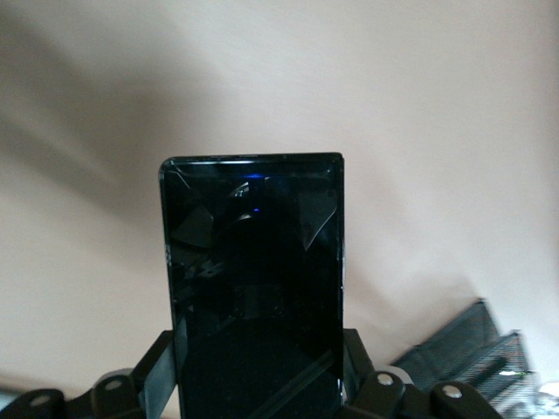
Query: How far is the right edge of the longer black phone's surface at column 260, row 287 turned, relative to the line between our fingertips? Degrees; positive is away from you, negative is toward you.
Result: 2
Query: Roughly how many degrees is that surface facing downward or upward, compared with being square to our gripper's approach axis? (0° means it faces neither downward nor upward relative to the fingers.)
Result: down by 5 degrees
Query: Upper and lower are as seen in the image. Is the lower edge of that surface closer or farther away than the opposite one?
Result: farther away
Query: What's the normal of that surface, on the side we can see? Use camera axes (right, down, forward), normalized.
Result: (0.03, 0.16, -0.99)
